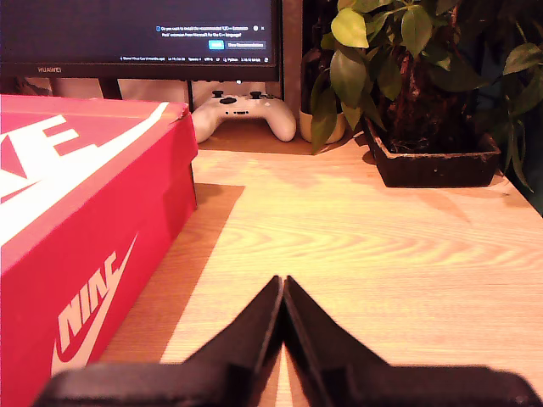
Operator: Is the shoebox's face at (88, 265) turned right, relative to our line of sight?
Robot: Yes
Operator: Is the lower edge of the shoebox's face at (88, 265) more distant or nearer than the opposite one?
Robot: More distant
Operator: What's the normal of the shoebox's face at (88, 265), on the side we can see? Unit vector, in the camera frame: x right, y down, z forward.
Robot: [0.98, 0.13, -0.13]
